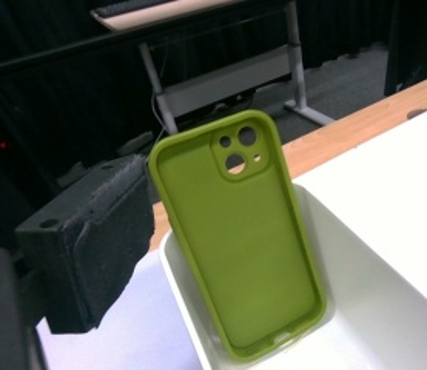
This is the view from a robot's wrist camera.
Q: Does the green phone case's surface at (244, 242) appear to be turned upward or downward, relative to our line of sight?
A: down
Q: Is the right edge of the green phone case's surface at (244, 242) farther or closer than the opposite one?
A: farther
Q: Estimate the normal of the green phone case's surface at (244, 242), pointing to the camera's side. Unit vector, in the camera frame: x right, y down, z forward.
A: x=0.16, y=0.13, z=-0.98
